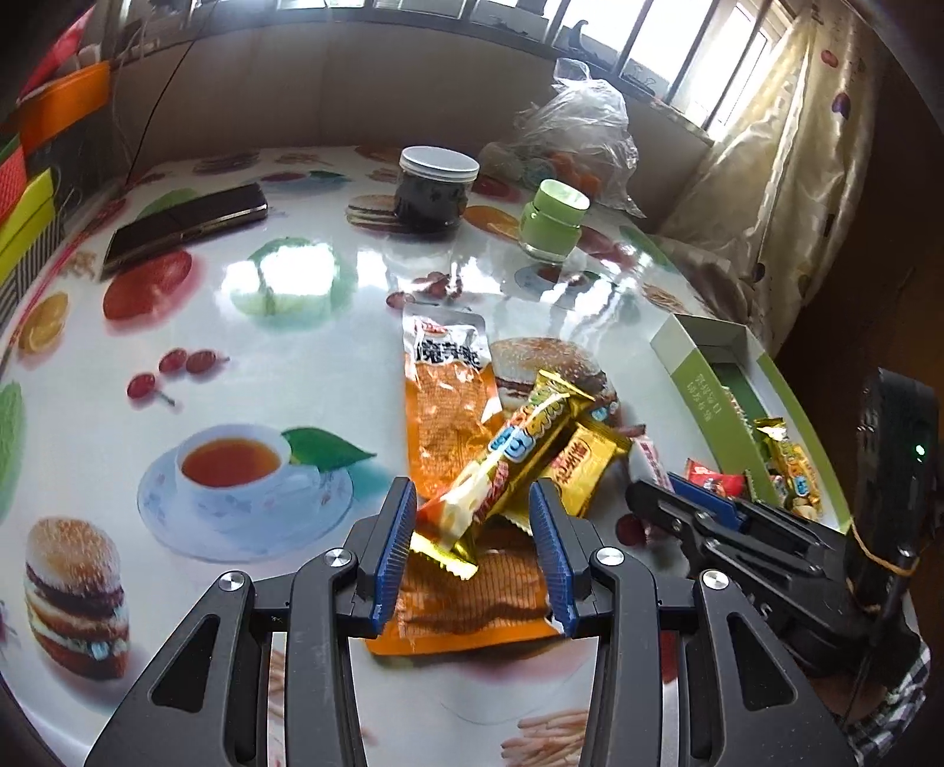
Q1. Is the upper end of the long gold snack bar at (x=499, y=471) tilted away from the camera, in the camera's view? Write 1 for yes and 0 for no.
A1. 1

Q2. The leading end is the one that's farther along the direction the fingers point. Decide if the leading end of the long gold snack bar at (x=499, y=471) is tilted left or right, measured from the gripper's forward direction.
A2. right

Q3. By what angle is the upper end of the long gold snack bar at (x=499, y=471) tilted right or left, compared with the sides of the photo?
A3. right by 40°

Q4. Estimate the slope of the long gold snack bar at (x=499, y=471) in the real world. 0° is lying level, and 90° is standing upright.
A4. 3°

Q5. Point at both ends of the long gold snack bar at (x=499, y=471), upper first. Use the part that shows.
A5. (x=571, y=380) and (x=422, y=558)

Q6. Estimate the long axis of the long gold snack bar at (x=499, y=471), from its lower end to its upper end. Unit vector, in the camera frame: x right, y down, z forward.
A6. x=0.60, y=-0.56, z=0.57

